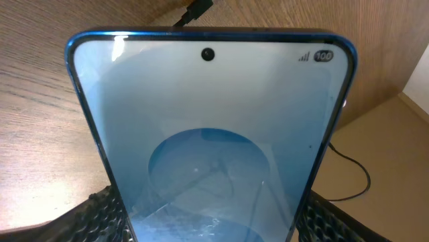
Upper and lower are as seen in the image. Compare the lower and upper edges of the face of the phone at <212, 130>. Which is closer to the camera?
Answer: the upper edge
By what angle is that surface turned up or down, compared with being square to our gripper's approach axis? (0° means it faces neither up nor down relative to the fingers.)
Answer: down by 6 deg
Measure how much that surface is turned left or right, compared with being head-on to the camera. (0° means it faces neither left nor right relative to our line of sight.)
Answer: left by 3 deg
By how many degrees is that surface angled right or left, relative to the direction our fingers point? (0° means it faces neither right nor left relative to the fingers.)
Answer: left by 1 deg
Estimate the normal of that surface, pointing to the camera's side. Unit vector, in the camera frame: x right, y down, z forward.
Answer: x=-0.03, y=0.53, z=-0.85
